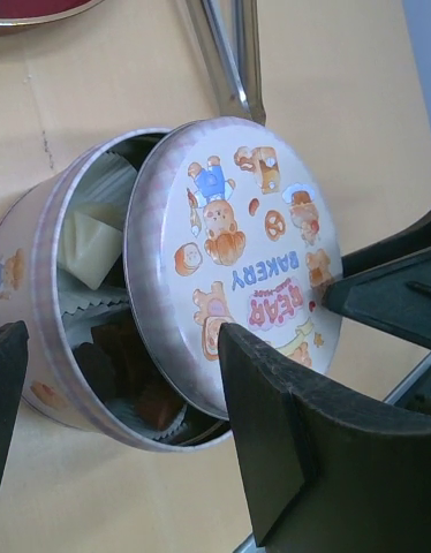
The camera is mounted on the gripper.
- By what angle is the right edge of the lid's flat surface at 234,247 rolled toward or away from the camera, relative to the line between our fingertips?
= 37 deg away from the camera
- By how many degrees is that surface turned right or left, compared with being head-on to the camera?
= 49 deg right
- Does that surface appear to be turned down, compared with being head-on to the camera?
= no
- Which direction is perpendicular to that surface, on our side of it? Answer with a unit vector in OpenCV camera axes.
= (0.71, -0.15, -0.68)
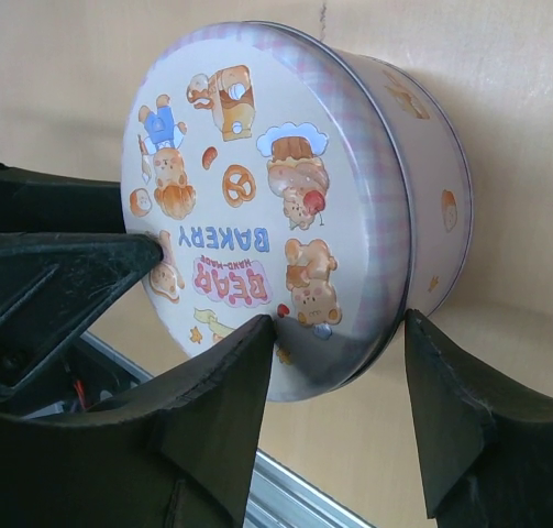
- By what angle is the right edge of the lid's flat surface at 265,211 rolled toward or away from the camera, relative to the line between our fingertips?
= 31 deg toward the camera
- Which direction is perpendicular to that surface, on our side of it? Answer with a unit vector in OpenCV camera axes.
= (-0.66, 0.24, -0.72)
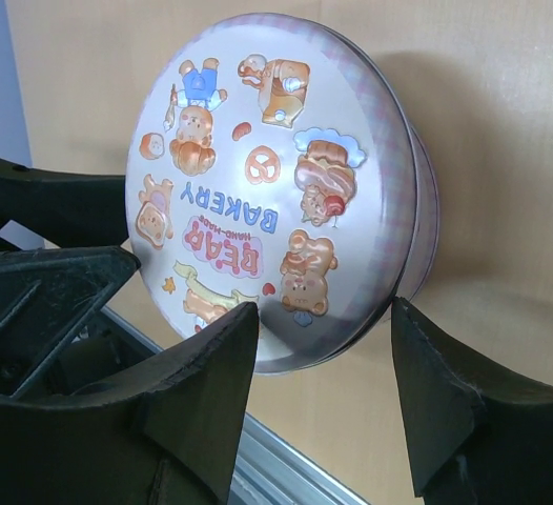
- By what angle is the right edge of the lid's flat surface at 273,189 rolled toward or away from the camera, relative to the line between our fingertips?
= 31 deg toward the camera
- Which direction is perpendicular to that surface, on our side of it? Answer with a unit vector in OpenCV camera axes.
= (-0.64, 0.09, -0.76)
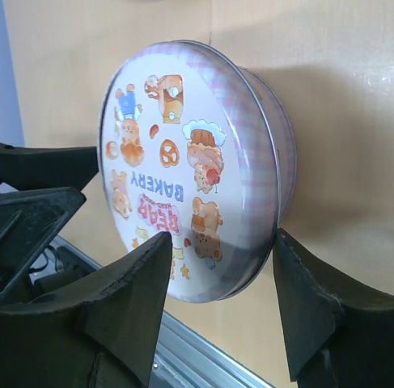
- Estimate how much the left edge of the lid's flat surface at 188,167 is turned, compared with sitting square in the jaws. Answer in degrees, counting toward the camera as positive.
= -40
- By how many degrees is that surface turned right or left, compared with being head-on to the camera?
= 48 deg left
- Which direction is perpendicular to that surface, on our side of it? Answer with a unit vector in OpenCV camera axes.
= (-0.72, 0.18, -0.67)
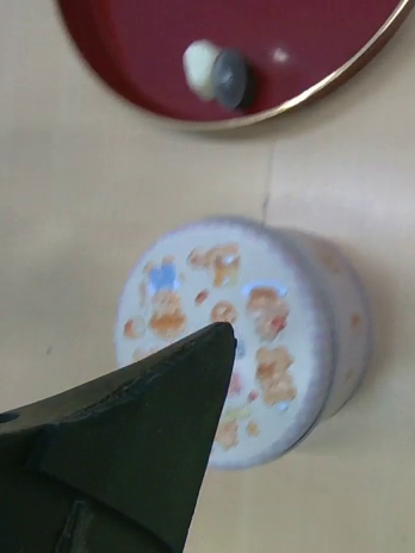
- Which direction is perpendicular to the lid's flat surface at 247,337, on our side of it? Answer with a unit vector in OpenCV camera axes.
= (-0.61, 0.01, -0.79)
